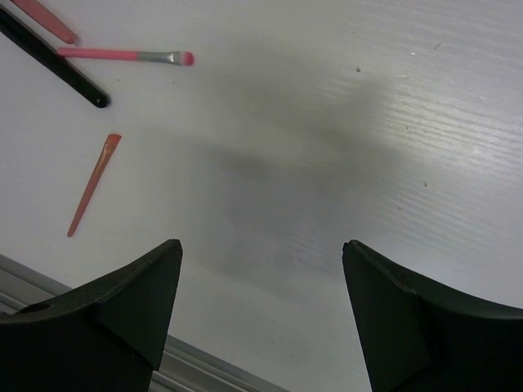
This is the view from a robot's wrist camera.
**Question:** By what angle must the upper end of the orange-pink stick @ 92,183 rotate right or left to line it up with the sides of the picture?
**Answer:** Turn it 25° left.

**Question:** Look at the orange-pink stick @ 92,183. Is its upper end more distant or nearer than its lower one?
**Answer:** Nearer.

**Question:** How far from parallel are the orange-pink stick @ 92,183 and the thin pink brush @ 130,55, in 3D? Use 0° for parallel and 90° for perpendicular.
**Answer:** 60°.

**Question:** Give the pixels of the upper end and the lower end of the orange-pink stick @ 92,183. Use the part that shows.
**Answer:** 115,133 and 68,236

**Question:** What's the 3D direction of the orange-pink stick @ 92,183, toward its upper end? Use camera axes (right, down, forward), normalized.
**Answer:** [0.55, -0.75, -0.37]

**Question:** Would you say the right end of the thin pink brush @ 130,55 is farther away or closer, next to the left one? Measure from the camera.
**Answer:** Closer.

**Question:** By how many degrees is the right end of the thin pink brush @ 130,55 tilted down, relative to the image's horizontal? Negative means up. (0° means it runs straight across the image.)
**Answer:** 3

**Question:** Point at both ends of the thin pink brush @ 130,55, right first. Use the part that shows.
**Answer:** 194,59 and 57,51

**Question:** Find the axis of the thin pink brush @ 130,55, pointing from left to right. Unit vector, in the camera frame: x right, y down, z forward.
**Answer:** [0.96, 0.15, -0.24]

